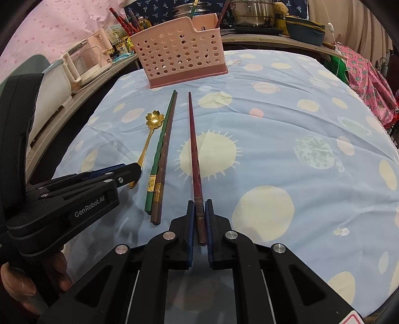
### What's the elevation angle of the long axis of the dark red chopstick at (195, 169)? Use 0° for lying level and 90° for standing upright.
1 degree.

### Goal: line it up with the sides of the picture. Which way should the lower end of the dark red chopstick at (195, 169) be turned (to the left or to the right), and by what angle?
Turn it 5 degrees left.

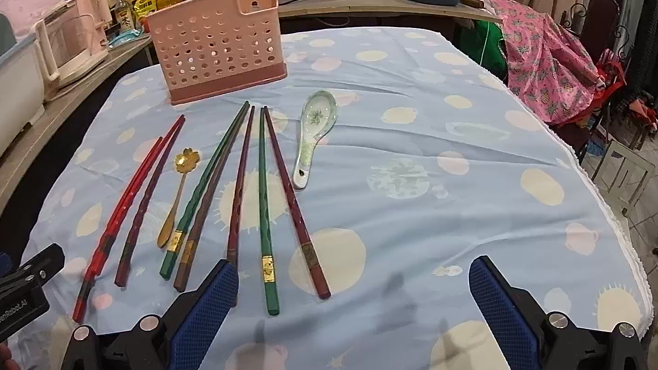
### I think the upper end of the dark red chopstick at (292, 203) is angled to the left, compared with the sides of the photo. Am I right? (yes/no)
Yes.

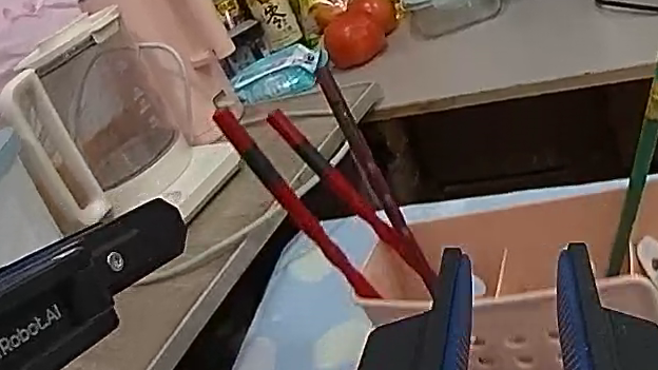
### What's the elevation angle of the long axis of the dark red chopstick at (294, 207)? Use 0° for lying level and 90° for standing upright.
78 degrees.

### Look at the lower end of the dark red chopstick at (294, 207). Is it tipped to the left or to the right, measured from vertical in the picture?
Right.

